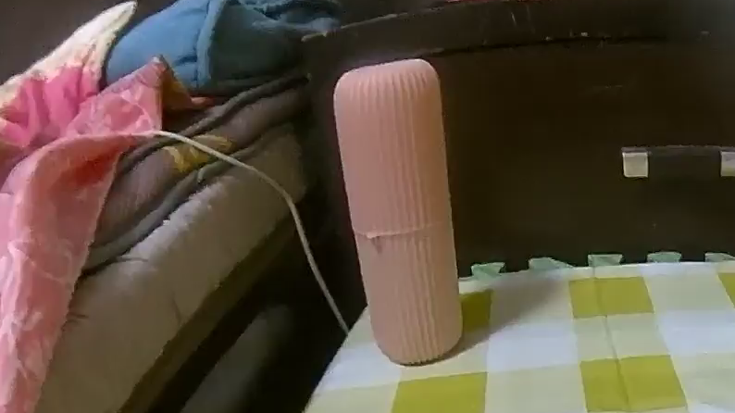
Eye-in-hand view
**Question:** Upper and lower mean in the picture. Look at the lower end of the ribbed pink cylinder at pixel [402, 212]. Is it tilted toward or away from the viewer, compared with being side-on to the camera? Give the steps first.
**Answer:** Ends: lower [421, 364]; upper [390, 61]
Axis, upper to lower (right, down, forward): x=0.15, y=0.95, z=0.27
Result: away from the viewer

